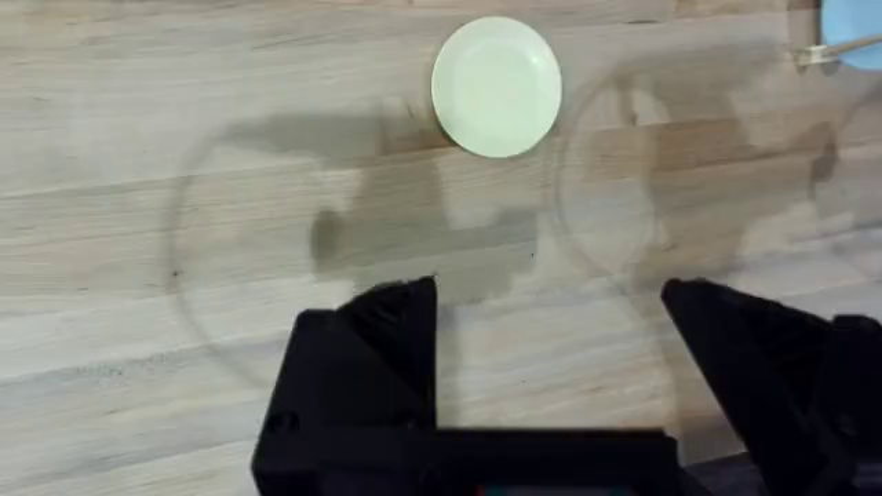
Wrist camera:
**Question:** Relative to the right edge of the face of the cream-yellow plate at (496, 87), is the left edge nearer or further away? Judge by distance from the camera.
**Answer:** nearer

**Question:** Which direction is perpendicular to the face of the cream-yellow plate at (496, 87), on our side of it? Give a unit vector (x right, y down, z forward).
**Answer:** x=0.19, y=0.13, z=-0.97

